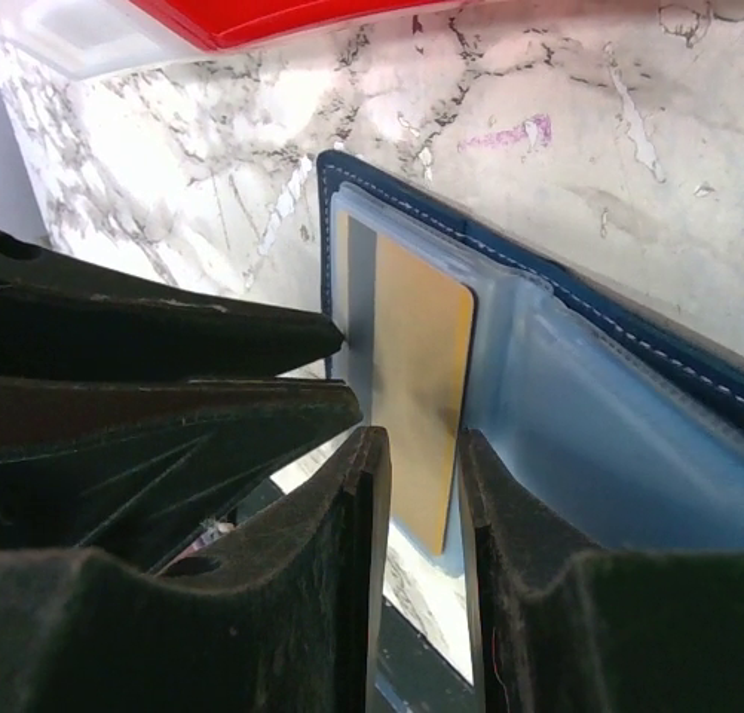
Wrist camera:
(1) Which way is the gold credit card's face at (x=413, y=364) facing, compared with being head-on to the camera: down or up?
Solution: down
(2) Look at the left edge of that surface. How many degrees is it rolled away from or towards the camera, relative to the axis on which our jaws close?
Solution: 48 degrees away
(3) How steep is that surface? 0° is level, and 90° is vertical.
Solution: 1 degree
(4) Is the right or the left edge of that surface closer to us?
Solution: right
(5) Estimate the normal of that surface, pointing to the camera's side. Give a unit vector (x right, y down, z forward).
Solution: x=-0.81, y=0.32, z=-0.49
